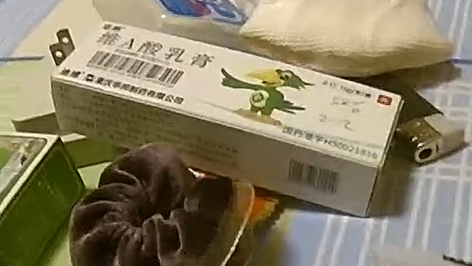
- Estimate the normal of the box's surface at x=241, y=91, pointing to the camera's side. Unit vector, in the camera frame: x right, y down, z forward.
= x=0.02, y=-0.72, z=-0.70
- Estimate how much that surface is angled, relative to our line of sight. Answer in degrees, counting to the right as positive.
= 3
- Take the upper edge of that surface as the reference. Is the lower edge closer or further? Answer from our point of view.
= closer
